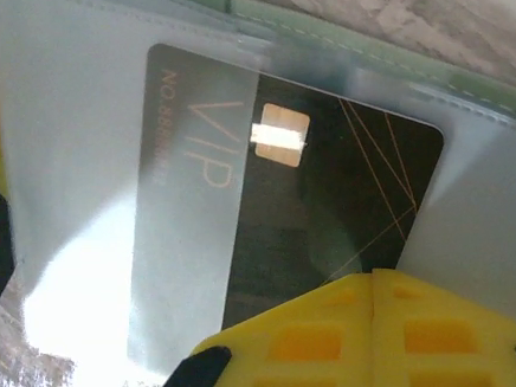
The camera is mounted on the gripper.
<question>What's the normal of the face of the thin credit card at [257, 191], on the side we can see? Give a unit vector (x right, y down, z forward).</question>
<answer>[-0.49, 0.44, -0.76]</answer>
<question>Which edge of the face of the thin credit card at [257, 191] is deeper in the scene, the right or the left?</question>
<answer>left</answer>
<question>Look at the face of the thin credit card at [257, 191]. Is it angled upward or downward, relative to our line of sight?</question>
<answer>down</answer>
